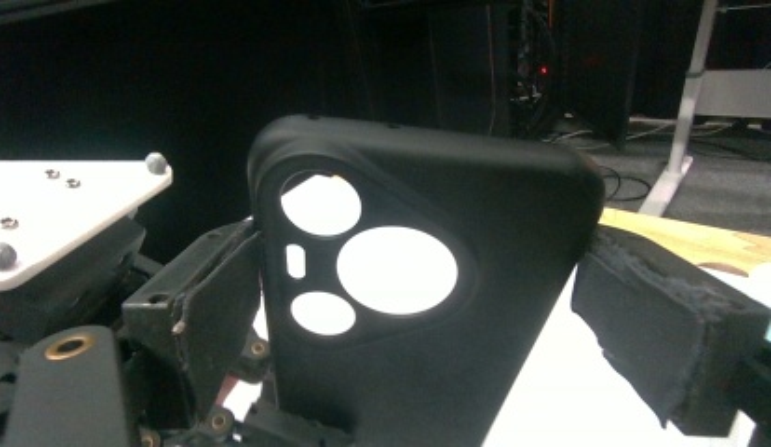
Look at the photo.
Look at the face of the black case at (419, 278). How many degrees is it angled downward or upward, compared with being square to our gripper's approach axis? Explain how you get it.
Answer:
Normal (right, down, forward): (-0.08, 0.48, -0.87)
Fingers: (-0.03, -0.31, 0.95)
Result: downward by 11 degrees
